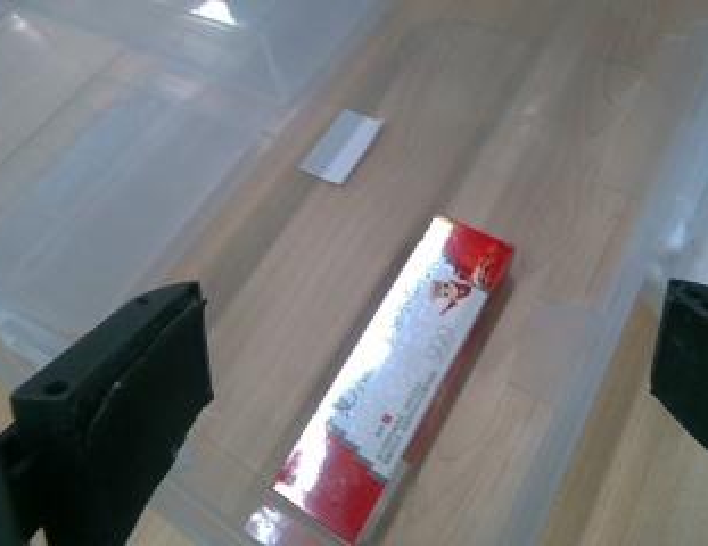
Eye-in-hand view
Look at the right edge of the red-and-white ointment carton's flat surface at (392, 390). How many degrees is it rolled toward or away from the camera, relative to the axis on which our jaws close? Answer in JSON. {"direction": "toward", "degrees": 6}
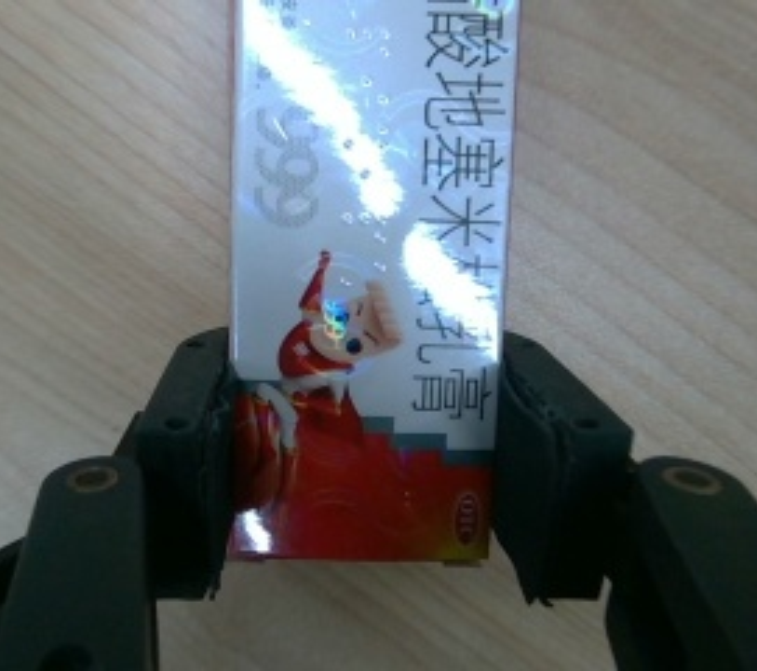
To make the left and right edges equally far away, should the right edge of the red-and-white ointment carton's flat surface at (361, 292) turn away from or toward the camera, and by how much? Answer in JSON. {"turn": "toward", "degrees": 5}
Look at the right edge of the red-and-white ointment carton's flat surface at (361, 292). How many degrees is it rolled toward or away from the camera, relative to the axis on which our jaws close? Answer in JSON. {"direction": "toward", "degrees": 1}
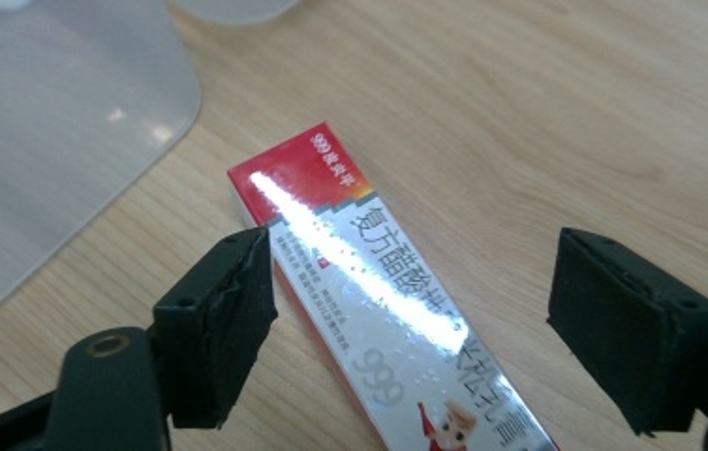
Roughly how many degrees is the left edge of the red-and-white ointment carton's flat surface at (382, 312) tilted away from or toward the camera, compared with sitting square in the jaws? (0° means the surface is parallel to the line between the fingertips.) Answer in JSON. {"direction": "toward", "degrees": 3}
